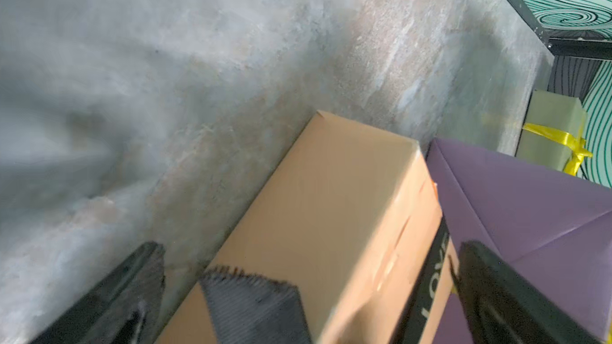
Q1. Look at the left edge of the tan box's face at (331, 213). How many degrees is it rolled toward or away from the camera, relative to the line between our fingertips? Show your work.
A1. Normal (right, down, forward): (-0.51, -0.51, -0.69)
Line between the fingertips: (1.00, 0.00, -0.02)
Result: 30 degrees away

